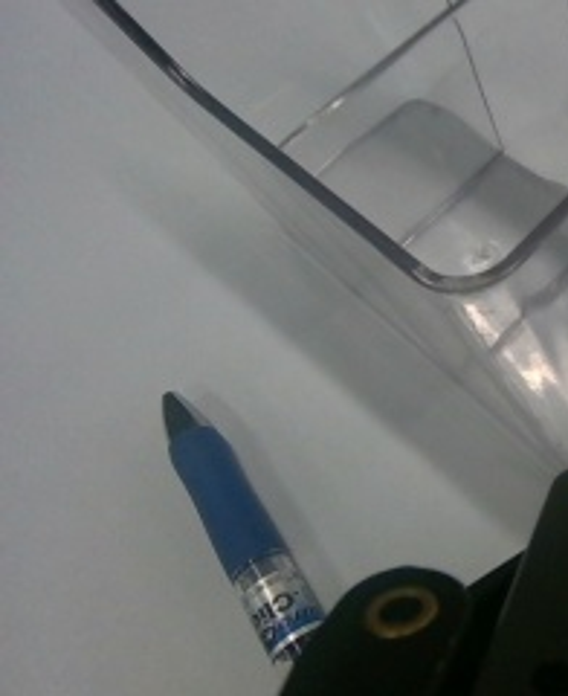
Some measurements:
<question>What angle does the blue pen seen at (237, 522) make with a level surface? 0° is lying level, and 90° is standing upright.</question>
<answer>1°.</answer>
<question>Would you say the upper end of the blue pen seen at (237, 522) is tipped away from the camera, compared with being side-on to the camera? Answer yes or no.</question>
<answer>Yes.</answer>
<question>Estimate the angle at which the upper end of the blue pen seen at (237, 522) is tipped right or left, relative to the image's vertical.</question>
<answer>29° left.</answer>
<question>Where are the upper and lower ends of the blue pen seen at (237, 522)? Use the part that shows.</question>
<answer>(166, 394) and (307, 649)</answer>
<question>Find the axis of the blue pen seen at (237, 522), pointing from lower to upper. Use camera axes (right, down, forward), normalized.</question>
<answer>x=-0.40, y=-0.67, z=0.63</answer>
